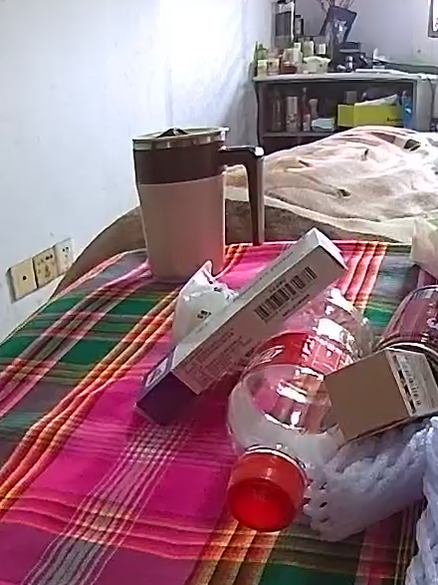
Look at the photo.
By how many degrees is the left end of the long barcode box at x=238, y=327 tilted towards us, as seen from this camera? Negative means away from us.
-16
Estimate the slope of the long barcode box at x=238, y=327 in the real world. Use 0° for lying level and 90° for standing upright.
37 degrees
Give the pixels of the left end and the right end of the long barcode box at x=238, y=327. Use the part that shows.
x=145, y=412 and x=335, y=245
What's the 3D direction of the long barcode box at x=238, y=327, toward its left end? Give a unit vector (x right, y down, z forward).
x=-0.72, y=0.64, z=0.25
